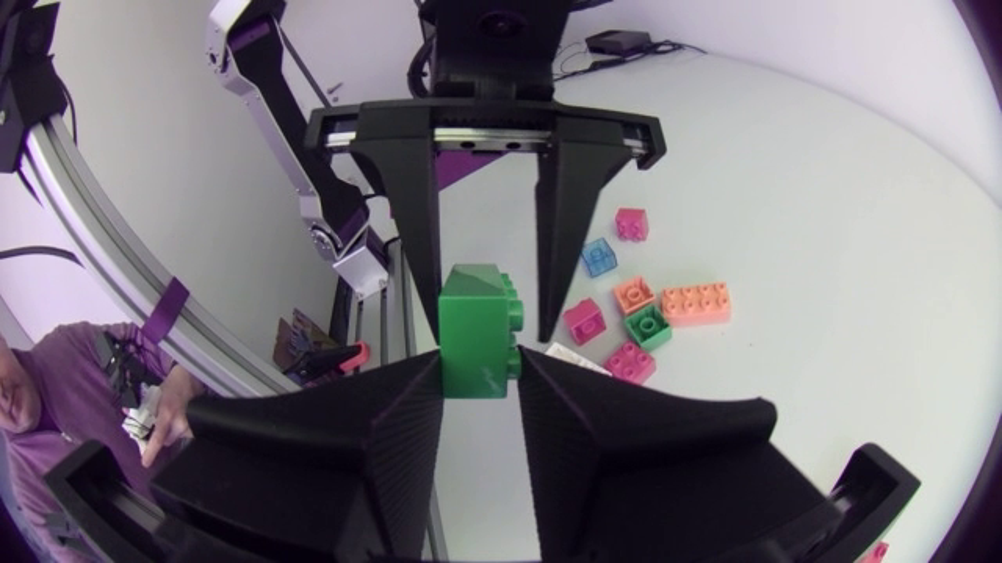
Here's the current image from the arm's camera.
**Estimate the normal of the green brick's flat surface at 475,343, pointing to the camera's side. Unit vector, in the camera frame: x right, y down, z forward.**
(0.06, -0.04, -1.00)

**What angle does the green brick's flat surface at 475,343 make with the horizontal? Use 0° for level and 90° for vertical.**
50°.

